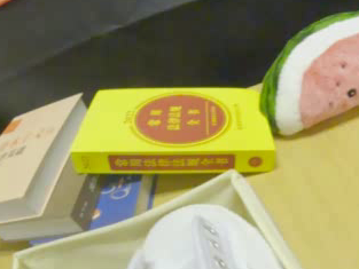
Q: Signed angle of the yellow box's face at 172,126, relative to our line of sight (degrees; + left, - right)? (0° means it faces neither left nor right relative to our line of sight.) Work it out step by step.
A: Normal (right, down, forward): [-0.05, -0.77, -0.64]
Result: 6
